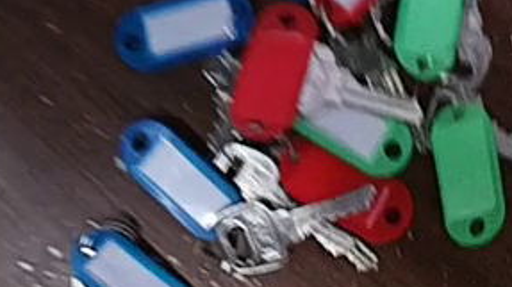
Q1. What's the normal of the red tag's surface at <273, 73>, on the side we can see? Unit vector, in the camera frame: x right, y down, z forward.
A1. [-0.12, -0.32, -0.94]

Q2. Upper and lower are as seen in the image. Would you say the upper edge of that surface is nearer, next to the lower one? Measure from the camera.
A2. no

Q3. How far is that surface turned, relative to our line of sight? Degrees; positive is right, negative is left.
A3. -6

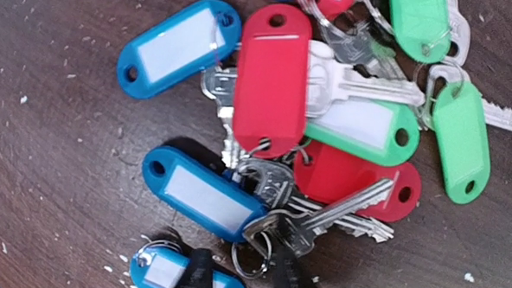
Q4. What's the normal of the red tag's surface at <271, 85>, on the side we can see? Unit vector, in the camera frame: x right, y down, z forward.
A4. [-0.24, -0.10, -0.97]

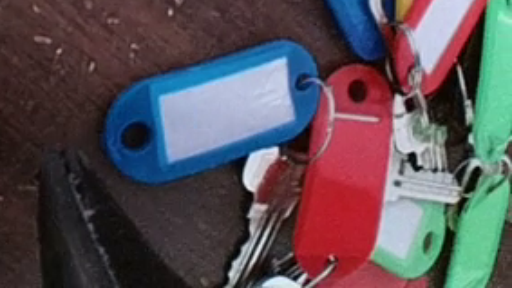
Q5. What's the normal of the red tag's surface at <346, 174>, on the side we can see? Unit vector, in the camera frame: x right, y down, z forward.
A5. [0.42, -0.04, -0.91]

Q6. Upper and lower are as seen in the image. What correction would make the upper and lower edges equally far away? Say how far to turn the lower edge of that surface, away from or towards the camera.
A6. 0°

